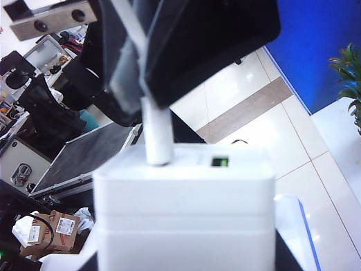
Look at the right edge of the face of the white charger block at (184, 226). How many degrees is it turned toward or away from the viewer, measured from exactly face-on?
5° toward the viewer
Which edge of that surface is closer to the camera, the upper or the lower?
The upper edge
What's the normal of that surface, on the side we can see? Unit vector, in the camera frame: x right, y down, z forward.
[-0.10, 0.18, -0.98]
